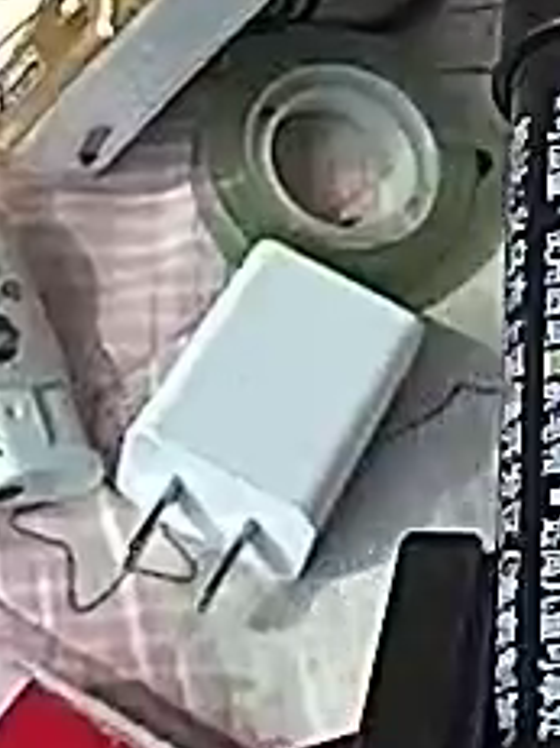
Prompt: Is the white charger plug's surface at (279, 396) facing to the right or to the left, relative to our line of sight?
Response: Right.

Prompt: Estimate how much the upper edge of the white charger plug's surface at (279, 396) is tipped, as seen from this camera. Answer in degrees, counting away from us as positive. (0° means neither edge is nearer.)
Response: 32

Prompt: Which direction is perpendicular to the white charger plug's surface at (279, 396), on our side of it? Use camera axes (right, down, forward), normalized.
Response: (0.16, -0.53, -0.83)

